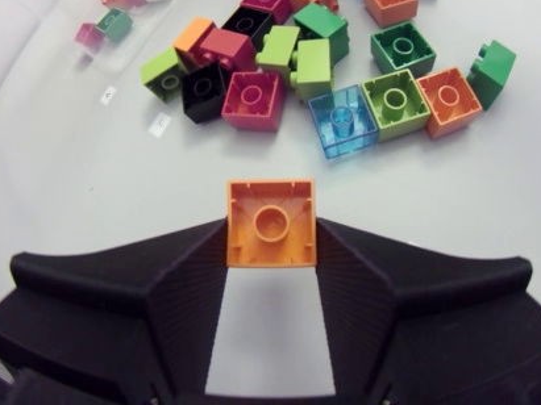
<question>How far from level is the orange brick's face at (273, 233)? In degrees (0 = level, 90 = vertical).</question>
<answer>14 deg</answer>
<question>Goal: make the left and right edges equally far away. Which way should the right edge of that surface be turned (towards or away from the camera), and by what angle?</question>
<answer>turn it 1 deg away from the camera</answer>
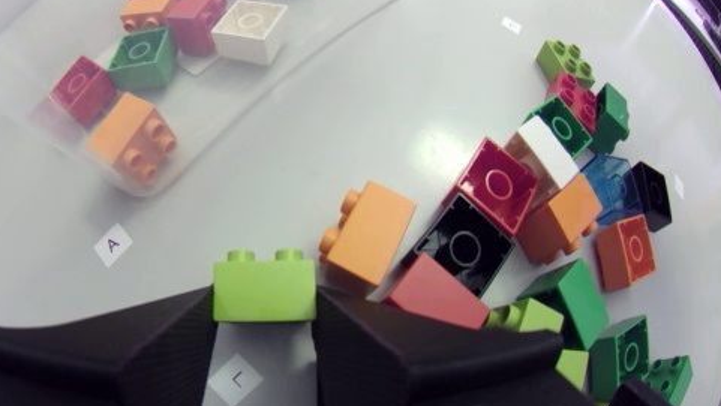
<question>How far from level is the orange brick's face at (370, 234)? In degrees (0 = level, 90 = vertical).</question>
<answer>1 deg</answer>
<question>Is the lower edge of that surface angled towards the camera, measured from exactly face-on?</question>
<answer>yes</answer>
